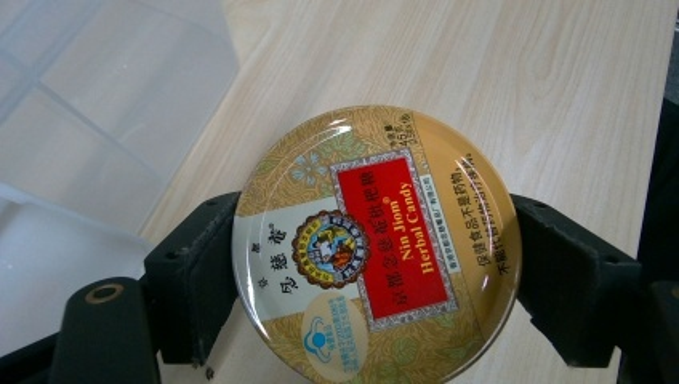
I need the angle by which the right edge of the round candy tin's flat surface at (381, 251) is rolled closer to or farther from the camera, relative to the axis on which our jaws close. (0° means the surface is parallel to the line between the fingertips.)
1 degree farther

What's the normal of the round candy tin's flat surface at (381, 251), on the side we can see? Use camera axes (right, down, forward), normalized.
x=0.01, y=-0.18, z=-0.98

